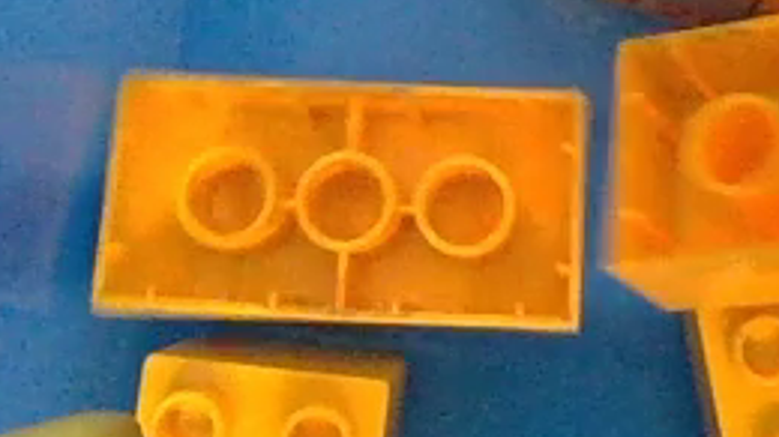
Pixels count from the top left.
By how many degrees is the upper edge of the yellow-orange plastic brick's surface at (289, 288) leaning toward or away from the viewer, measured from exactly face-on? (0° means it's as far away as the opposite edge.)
1° away
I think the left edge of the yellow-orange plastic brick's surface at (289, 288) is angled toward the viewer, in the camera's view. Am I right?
no
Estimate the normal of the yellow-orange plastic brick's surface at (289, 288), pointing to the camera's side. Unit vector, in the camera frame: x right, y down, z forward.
[-0.12, -0.07, -0.99]
